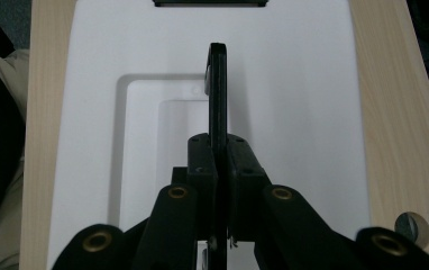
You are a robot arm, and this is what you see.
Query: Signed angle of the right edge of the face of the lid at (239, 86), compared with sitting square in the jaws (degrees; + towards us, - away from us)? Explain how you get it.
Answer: Normal (right, down, forward): x=0.03, y=-0.11, z=-0.99
Line between the fingertips: x=0.99, y=0.01, z=0.10
Result: 4
